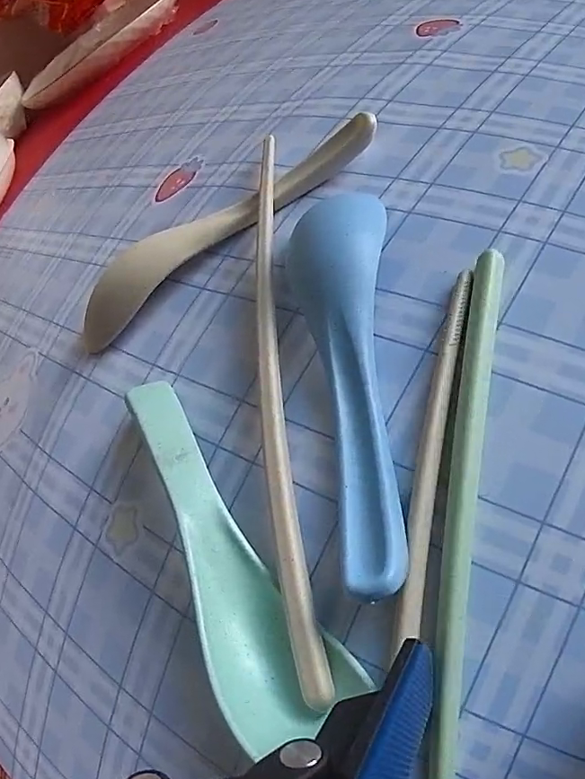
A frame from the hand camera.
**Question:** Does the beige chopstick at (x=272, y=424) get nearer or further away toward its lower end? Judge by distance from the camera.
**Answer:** Nearer

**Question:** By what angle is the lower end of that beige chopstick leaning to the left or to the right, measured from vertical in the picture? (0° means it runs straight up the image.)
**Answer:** 5° to the right

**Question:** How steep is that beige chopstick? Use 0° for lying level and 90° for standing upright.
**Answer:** 1°

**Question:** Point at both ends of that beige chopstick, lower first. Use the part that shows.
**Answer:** (x=323, y=711) and (x=270, y=135)

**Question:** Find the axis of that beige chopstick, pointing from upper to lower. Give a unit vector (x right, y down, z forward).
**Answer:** x=0.10, y=0.83, z=-0.55

